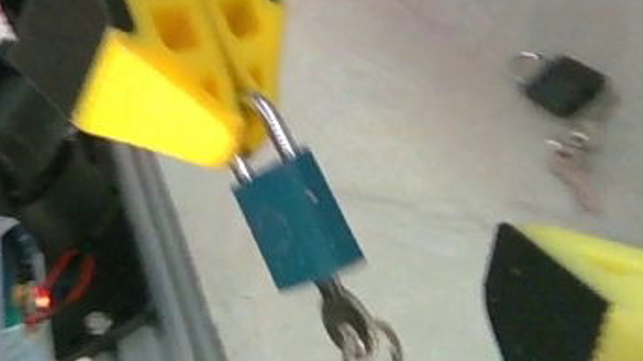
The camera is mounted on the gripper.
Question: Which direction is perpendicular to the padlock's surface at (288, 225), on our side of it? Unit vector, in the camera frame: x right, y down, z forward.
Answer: [-0.61, 0.29, -0.74]

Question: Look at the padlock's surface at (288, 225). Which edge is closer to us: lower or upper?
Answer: upper

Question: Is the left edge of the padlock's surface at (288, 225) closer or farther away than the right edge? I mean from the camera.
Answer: farther away

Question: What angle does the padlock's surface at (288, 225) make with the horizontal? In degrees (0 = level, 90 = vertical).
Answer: 54 degrees

